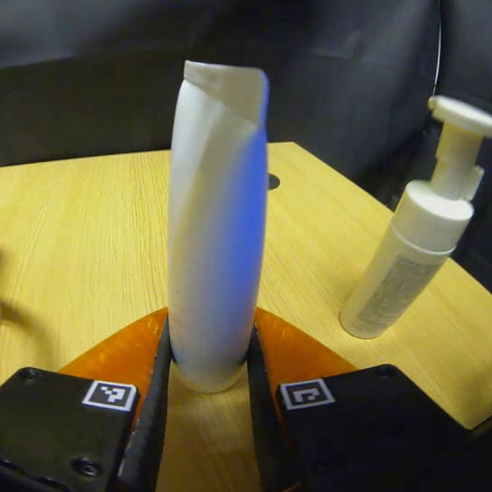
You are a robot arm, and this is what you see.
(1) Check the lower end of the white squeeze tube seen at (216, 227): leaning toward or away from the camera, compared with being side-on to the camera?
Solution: away from the camera
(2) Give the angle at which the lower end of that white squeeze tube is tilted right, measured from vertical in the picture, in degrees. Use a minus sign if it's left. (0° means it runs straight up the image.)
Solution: -3
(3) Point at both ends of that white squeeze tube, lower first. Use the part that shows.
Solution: (207, 392) and (224, 62)
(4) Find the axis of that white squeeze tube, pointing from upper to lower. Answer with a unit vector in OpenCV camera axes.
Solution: x=-0.07, y=0.91, z=0.41
